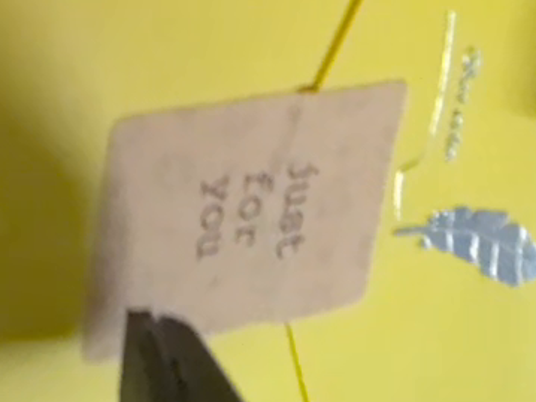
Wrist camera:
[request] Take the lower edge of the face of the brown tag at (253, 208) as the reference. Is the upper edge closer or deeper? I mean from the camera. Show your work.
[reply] Normal (right, down, forward): x=0.58, y=0.53, z=-0.62
Result: closer
